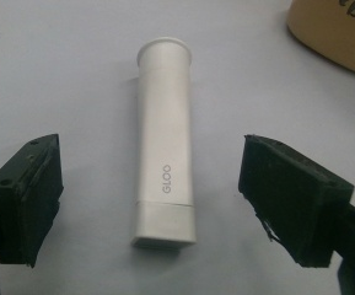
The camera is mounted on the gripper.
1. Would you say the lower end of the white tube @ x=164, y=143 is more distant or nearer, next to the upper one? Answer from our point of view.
nearer
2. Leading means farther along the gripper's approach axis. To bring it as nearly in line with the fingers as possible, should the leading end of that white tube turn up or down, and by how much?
turn it 44° down
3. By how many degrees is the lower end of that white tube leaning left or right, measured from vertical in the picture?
0°
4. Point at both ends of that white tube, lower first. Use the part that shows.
x=164, y=247 and x=165, y=38
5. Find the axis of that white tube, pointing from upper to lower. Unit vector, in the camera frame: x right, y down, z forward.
x=0.02, y=0.88, z=-0.48
